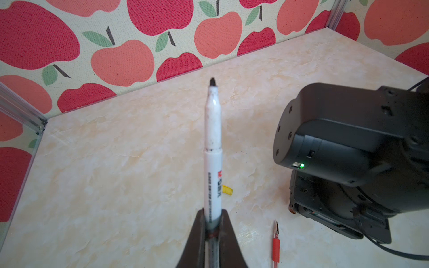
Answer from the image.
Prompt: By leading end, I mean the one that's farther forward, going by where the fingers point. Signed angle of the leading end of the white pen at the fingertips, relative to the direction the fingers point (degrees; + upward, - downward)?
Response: 72

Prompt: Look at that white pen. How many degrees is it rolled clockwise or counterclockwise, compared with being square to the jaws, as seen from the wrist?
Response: 0°.

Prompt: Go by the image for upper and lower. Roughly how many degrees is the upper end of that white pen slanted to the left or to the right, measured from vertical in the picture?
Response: 0°.

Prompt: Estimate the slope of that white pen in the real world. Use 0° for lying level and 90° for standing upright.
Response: 45°.

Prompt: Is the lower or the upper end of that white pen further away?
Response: Lower.

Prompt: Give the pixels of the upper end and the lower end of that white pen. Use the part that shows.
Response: (213, 78) and (213, 267)

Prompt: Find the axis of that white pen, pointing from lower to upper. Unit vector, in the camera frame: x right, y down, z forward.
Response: (0.00, -0.98, -0.18)

